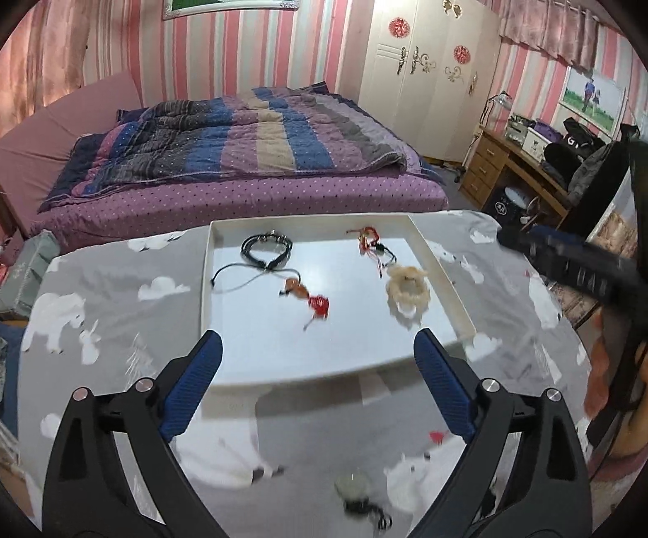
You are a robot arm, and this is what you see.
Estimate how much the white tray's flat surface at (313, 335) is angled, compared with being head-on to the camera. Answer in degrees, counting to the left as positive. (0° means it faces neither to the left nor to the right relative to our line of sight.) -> -7
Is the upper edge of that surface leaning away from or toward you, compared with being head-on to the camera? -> away
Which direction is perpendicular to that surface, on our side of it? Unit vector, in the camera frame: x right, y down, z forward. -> (0.15, -0.63, -0.76)
